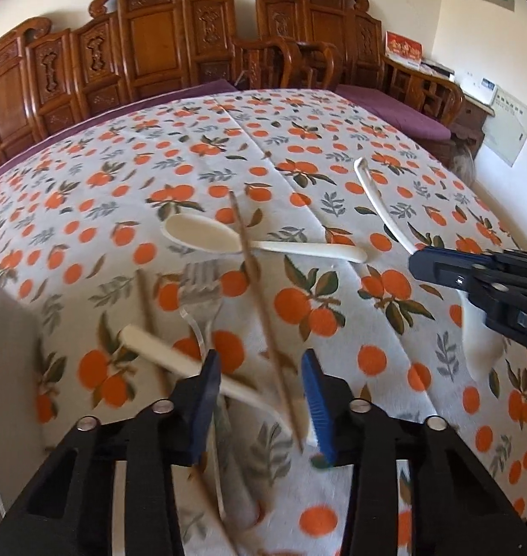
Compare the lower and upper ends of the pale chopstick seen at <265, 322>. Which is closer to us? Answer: The lower end
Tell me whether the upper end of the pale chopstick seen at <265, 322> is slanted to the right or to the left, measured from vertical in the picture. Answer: To the left
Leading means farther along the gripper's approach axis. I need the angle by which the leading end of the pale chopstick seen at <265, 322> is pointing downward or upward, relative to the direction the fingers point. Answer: 43 deg upward
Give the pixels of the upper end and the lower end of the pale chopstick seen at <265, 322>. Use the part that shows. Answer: <231, 191> and <299, 452>
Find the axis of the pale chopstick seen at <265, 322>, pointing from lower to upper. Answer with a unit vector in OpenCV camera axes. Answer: x=-0.23, y=-0.81, z=0.54
